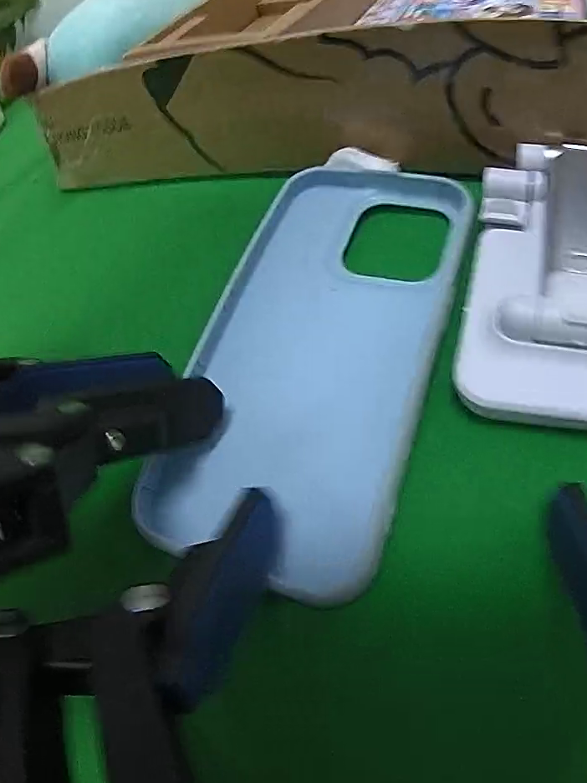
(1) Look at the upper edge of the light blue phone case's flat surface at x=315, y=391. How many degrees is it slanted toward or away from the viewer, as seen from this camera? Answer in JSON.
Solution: {"direction": "away", "degrees": 30}
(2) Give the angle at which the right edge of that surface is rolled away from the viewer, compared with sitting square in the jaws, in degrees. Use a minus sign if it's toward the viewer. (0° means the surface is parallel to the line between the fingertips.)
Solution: -6
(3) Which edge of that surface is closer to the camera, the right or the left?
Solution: The right edge.
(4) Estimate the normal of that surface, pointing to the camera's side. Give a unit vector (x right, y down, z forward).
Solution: [-0.29, -0.49, -0.82]
